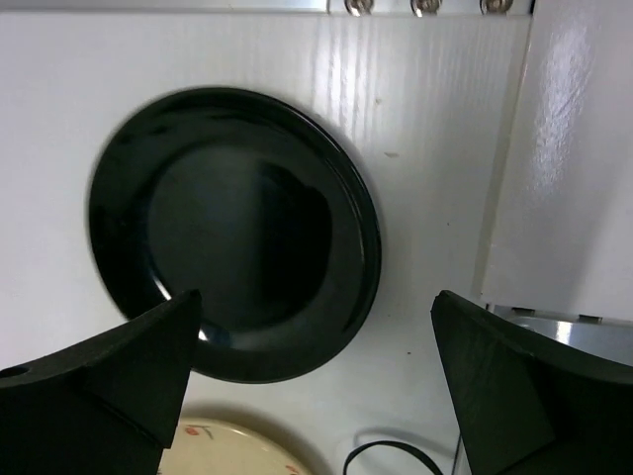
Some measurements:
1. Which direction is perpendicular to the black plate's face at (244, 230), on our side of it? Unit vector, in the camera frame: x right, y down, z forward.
(-0.20, 0.31, -0.93)
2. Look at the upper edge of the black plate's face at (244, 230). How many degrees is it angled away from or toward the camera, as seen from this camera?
toward by 19°
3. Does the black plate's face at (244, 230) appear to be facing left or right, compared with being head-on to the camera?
left
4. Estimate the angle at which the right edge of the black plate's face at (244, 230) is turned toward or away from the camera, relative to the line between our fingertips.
toward by 11°
